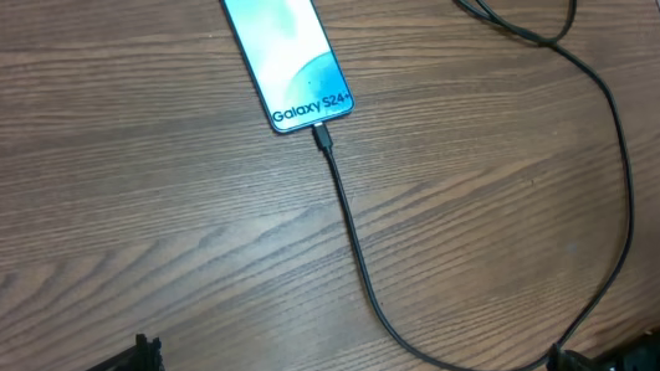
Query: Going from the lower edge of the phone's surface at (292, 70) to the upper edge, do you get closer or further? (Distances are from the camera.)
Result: further
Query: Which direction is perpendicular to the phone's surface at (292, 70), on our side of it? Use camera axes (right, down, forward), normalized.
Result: (0.18, -0.23, -0.96)
